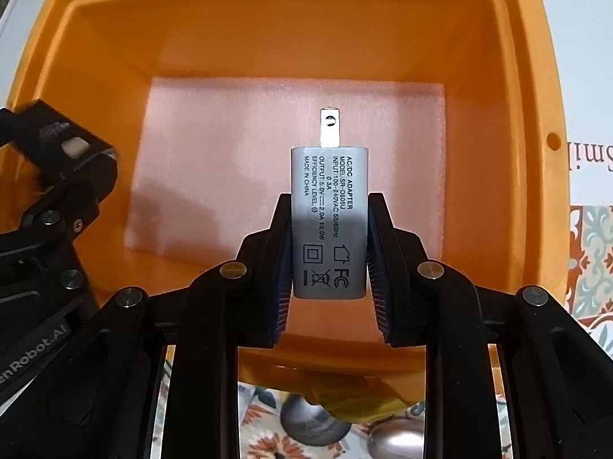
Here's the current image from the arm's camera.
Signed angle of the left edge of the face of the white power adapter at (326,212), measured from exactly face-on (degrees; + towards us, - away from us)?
-4
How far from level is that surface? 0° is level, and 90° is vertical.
0 degrees
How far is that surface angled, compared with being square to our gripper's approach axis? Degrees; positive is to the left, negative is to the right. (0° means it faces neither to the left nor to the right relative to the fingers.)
4
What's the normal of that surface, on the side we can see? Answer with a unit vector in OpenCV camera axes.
(-0.12, 0.02, -0.99)
